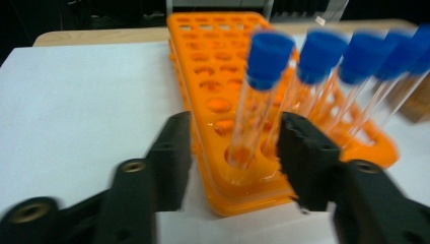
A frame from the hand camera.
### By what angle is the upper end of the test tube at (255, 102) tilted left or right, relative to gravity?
0 degrees.

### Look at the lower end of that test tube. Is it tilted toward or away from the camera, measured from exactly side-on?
Away from the camera.

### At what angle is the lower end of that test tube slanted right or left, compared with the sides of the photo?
17 degrees left.

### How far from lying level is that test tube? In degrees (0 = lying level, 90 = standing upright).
89 degrees.

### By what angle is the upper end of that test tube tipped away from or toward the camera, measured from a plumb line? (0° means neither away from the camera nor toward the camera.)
1 degree toward the camera.

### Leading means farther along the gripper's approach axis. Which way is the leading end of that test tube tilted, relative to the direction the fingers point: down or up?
Down.

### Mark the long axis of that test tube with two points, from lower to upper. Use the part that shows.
(235, 167) and (275, 32)

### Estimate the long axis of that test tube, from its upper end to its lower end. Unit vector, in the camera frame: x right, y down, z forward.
[-0.10, 0.70, 0.71]

